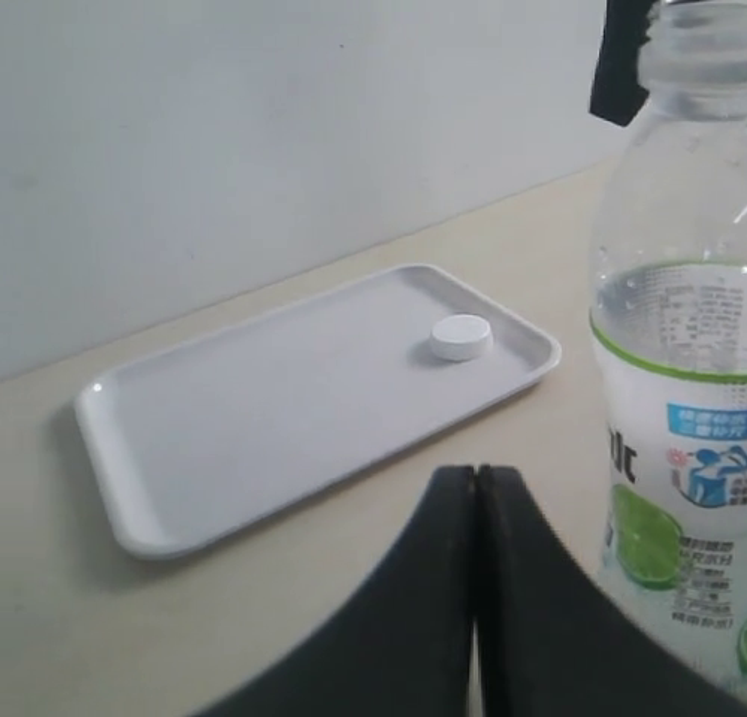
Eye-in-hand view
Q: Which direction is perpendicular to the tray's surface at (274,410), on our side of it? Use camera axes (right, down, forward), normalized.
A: x=-0.17, y=-0.84, z=-0.52
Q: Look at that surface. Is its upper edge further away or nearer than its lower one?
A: Further away
